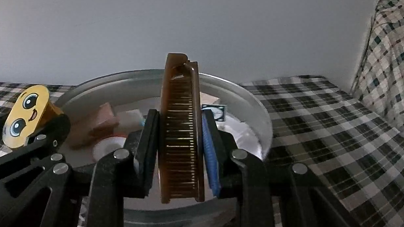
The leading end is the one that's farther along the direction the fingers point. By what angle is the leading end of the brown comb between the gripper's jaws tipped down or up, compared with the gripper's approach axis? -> Up by 38°.
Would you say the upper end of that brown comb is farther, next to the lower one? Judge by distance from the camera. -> Yes.
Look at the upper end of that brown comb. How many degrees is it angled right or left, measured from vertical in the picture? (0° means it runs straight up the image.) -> 0°.
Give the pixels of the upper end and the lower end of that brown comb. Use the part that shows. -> (181, 53) and (180, 203)
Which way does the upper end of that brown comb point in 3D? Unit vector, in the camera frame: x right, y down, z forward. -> x=-0.05, y=-0.92, z=0.38
